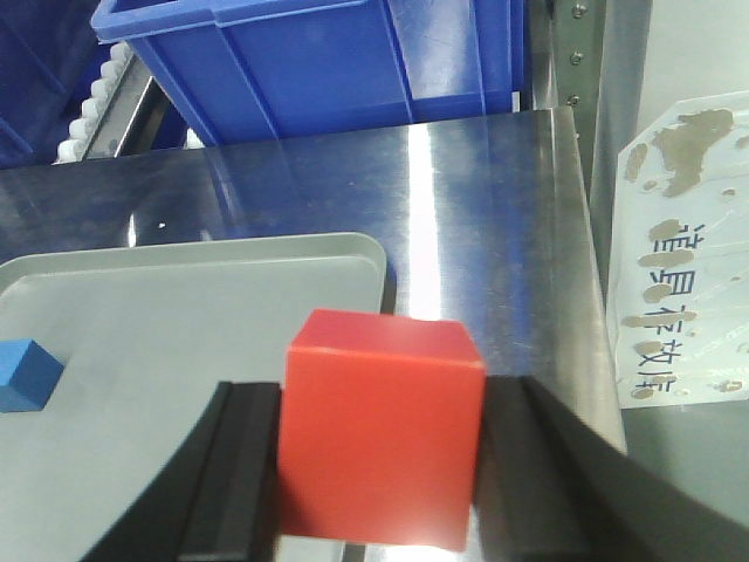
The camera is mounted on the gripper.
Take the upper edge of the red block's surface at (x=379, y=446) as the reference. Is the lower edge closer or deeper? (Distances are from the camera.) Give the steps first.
Normal (right, down, forward): [0.01, 0.18, -0.98]
Result: Deeper.
